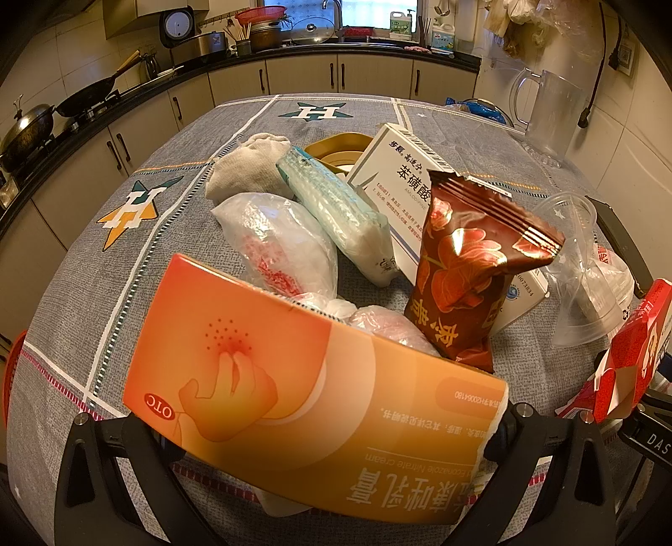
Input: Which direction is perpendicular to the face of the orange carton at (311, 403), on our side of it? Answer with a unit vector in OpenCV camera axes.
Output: (0.05, -0.35, -0.94)
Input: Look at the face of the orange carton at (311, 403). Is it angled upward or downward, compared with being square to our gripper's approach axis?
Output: upward
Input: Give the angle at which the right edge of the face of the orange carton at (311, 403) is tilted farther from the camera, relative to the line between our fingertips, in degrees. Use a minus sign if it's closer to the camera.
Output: 2
